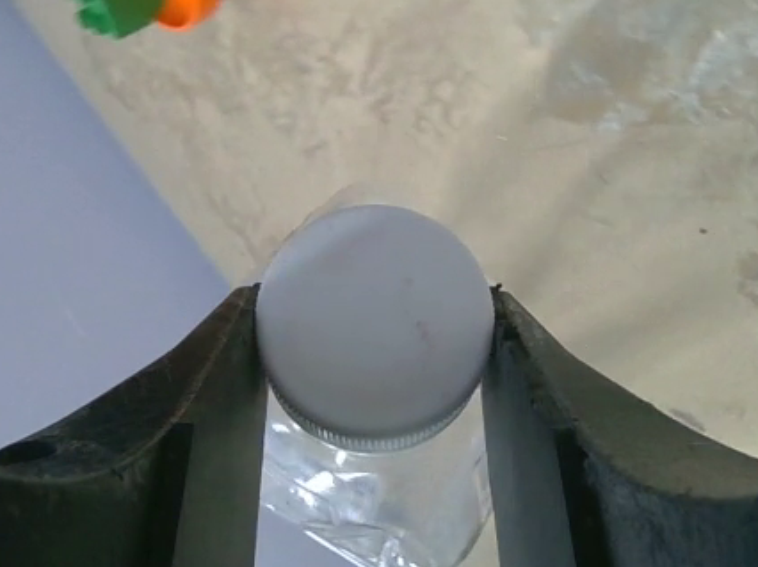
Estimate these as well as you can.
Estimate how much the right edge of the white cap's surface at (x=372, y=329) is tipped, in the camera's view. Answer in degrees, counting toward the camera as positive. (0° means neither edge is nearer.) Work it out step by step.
Normal (right, down, forward): x=-0.02, y=-0.26, z=-0.97
Result: 1
